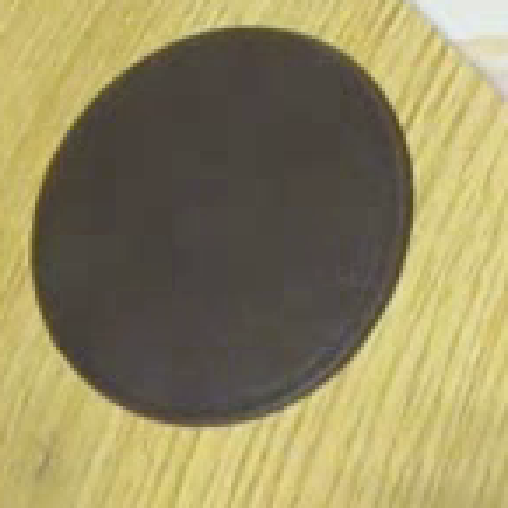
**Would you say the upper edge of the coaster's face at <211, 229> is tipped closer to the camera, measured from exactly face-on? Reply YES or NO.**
NO

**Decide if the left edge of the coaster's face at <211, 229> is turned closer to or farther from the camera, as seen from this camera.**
Farther from the camera.

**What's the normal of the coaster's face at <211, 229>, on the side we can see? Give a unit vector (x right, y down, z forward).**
x=-0.55, y=-0.27, z=-0.79

